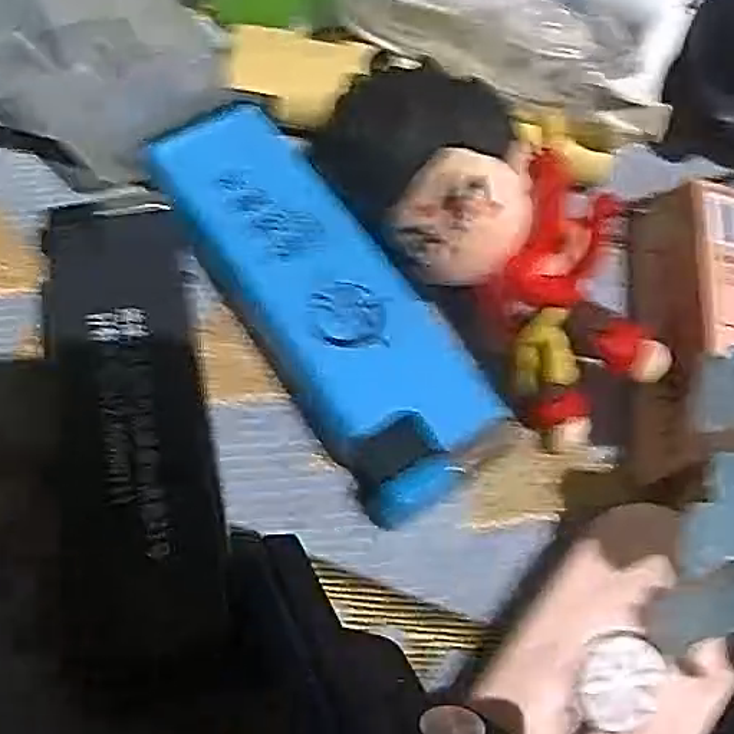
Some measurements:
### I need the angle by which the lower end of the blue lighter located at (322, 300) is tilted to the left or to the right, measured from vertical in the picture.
36° right.

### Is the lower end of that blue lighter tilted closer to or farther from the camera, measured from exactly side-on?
Closer.

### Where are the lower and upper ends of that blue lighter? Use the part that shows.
(454, 490) and (181, 116)

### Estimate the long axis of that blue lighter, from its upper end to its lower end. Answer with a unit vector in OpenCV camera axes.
(0.55, 0.76, -0.34)

